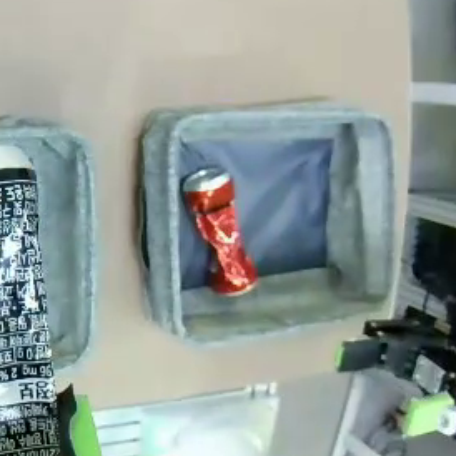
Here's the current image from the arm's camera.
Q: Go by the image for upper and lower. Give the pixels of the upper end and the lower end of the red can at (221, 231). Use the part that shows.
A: (199, 170) and (241, 293)
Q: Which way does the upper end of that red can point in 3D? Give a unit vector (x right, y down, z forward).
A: [-0.30, -0.88, -0.37]
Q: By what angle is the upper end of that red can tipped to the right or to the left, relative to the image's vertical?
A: 19° to the left
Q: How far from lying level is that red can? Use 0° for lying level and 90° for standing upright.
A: 1°
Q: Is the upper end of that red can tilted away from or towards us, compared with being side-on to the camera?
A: towards us
